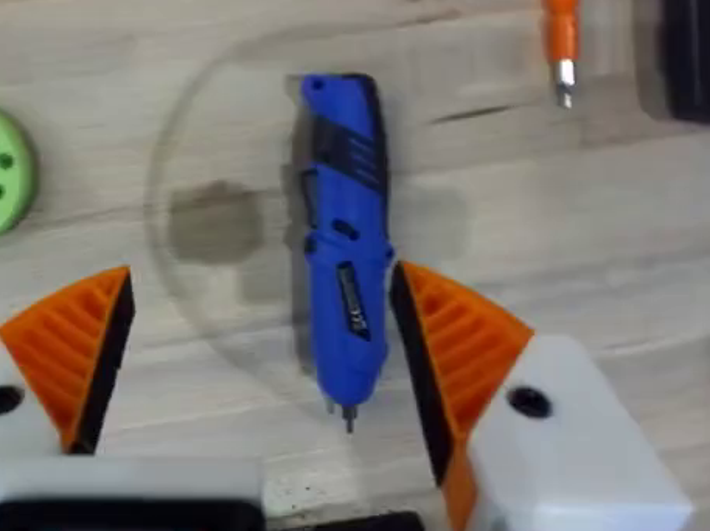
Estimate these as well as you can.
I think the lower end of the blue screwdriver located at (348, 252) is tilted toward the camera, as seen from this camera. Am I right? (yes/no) no
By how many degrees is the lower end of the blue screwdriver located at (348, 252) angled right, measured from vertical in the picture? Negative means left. 1
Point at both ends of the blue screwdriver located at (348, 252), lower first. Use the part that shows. (351, 432) and (344, 72)
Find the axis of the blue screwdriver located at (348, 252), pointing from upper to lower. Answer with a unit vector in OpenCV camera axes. (0.02, 0.98, 0.19)
